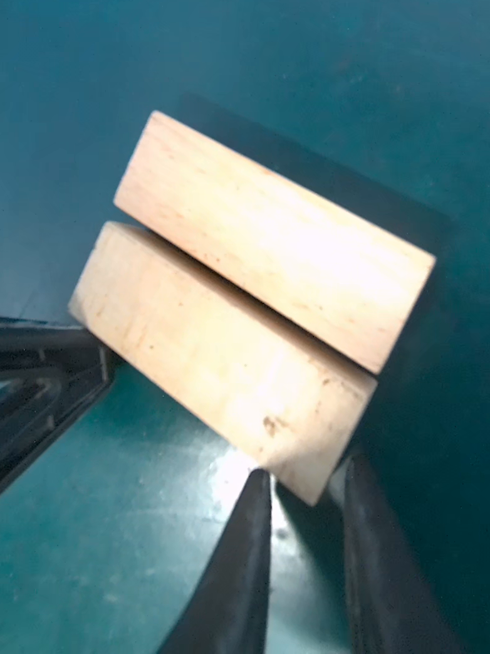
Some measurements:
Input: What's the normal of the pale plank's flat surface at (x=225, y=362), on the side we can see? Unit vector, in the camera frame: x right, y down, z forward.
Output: (-0.41, 0.09, -0.91)
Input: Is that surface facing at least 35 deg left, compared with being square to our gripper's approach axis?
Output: no
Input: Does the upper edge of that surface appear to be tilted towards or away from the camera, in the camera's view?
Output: towards the camera
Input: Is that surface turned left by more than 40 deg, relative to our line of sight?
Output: no
